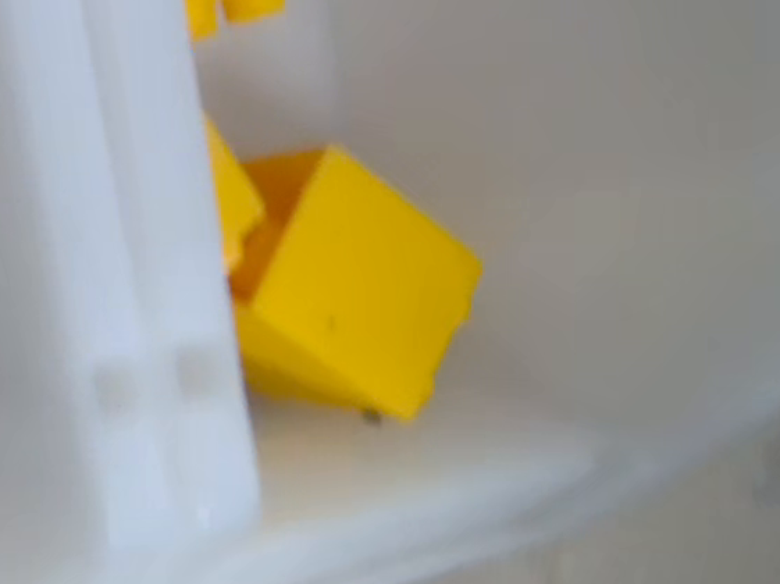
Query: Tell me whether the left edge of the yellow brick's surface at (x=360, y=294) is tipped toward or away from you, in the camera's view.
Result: Toward
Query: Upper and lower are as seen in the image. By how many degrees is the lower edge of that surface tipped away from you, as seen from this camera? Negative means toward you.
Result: 2
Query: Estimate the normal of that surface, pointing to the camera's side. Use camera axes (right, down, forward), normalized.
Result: x=0.73, y=0.02, z=-0.68
